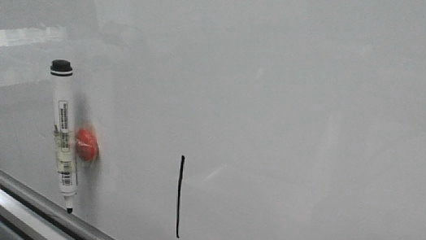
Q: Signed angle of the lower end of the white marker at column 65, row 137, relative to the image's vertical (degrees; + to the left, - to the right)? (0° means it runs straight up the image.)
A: -3
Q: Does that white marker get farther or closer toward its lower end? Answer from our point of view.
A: farther
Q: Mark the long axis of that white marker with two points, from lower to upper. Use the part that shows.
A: column 69, row 212 and column 60, row 60
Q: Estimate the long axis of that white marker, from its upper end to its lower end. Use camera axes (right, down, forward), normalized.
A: (-0.13, 0.92, 0.38)
